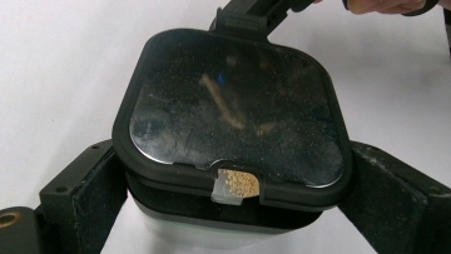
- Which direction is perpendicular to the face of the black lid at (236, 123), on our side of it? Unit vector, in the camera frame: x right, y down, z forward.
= (0.20, -0.54, -0.82)
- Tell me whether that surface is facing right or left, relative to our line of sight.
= right
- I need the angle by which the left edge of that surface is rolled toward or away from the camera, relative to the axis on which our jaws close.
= toward by 7 degrees
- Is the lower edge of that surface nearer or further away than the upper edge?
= nearer
